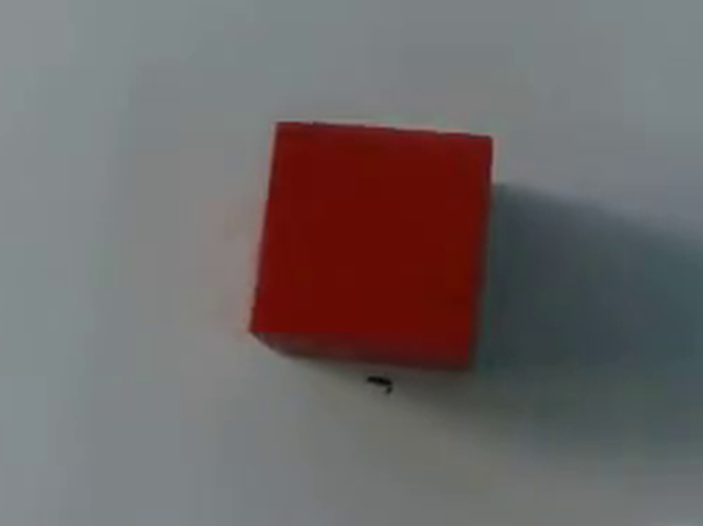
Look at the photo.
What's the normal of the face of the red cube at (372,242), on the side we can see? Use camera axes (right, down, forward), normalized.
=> x=-0.10, y=-0.16, z=-0.98
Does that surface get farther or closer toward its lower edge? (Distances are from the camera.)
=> closer
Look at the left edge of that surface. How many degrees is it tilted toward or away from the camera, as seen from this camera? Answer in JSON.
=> {"direction": "away", "degrees": 5}
